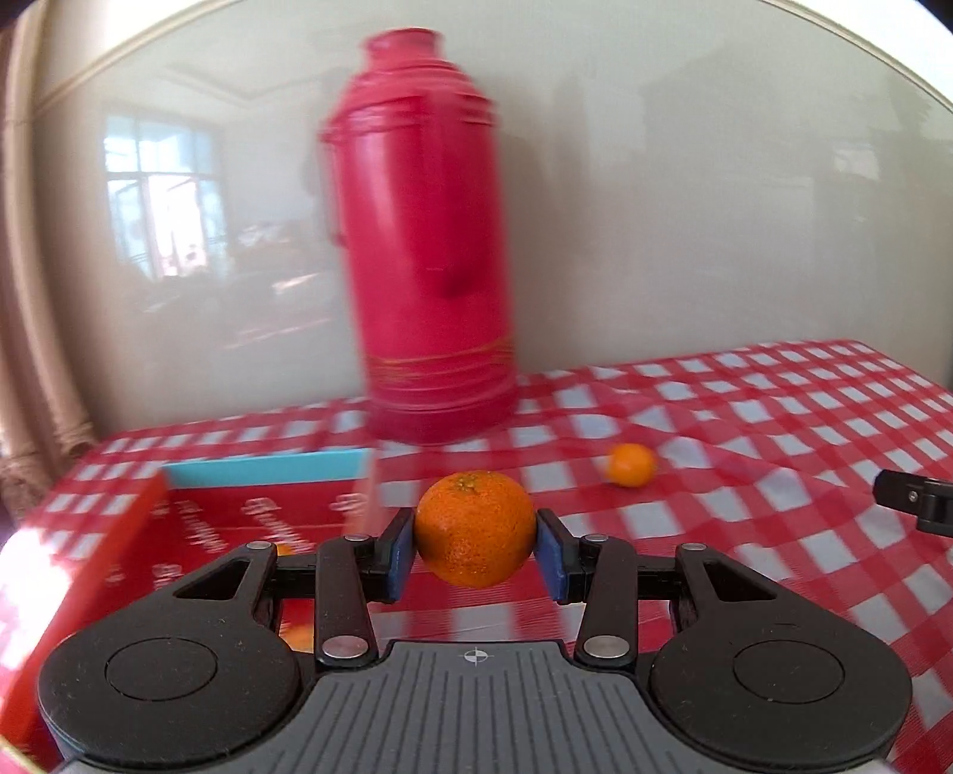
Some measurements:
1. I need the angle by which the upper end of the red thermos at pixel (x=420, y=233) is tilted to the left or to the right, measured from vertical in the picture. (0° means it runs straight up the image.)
7° left
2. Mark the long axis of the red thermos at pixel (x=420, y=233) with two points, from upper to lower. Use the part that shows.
(x=397, y=29) and (x=449, y=443)
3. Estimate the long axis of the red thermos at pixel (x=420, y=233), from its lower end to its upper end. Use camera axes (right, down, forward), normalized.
[-0.09, -0.89, -0.45]
